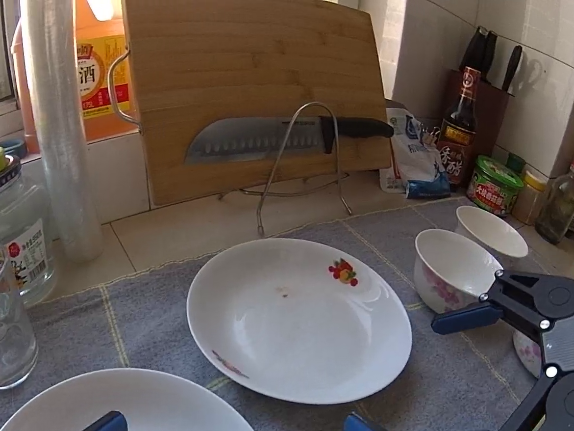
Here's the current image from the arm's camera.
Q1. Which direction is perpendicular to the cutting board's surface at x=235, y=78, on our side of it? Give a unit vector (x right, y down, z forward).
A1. (0.59, 0.09, -0.80)

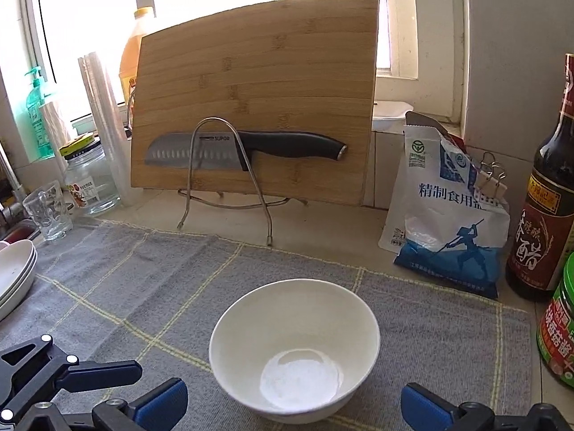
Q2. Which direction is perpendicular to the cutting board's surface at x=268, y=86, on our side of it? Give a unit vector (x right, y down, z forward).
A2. (-0.43, 0.10, -0.90)

